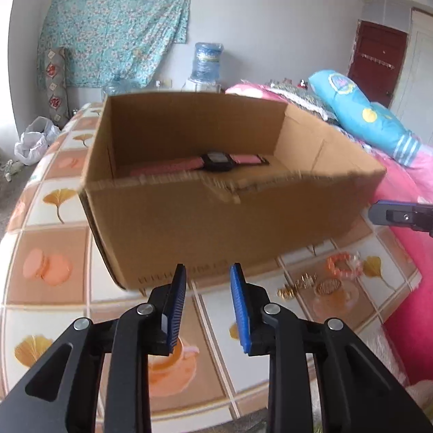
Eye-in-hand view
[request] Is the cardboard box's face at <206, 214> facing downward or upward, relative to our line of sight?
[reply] Downward.
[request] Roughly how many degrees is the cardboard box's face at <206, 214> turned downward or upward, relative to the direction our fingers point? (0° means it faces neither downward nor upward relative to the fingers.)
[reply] 34 degrees downward.
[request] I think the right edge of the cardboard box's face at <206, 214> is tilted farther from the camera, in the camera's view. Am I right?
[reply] Yep.
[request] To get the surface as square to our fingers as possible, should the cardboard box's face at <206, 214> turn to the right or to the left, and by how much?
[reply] Turn it 23 degrees to the left.
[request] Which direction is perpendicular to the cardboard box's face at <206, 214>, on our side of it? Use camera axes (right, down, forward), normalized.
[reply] [0.36, 0.71, -0.61]
